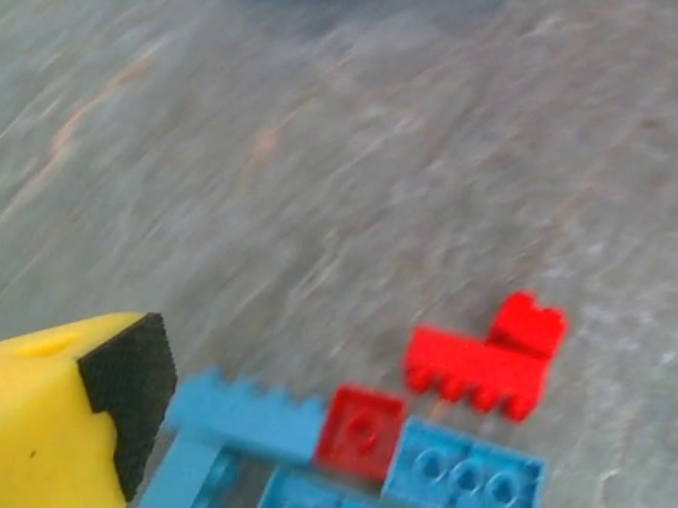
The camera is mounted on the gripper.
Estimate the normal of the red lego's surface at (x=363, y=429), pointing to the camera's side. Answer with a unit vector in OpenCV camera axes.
(-0.06, -0.36, -0.93)
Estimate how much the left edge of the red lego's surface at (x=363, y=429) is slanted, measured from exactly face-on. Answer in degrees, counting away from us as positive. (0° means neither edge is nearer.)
1
